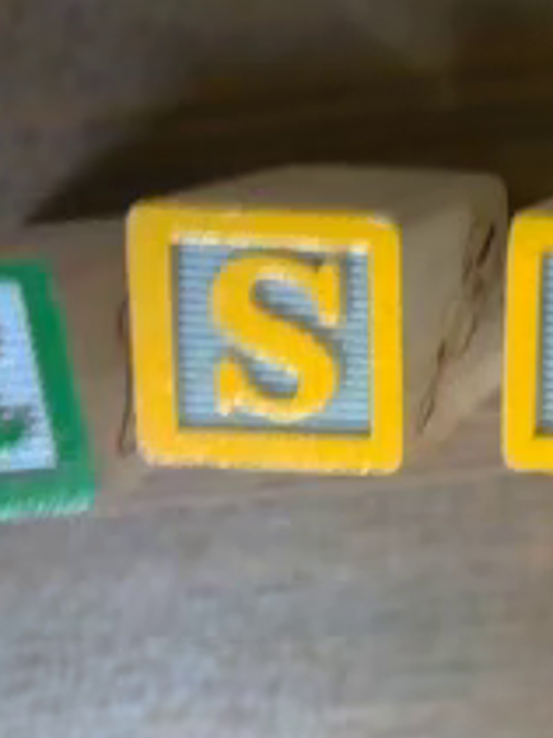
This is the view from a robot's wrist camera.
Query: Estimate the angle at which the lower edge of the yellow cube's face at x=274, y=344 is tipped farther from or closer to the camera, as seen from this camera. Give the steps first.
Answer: Normal (right, down, forward): (-0.50, 0.30, -0.81)
Result: 19 degrees farther
